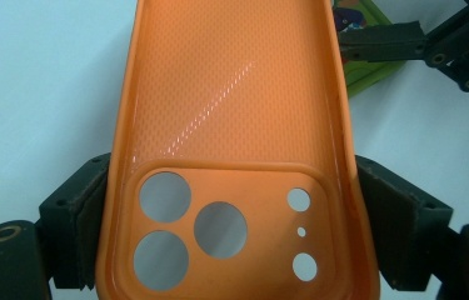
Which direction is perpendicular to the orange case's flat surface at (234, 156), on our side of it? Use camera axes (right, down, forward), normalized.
(0.11, -0.36, -0.93)
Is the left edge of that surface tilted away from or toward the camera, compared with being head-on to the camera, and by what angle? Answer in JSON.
{"direction": "toward", "degrees": 7}
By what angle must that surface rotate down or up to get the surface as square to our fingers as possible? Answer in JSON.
{"turn": "down", "degrees": 39}
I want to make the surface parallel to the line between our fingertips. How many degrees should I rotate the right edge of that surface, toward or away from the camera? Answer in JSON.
{"turn": "none", "degrees": 0}
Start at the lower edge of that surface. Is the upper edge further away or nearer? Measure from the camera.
further away
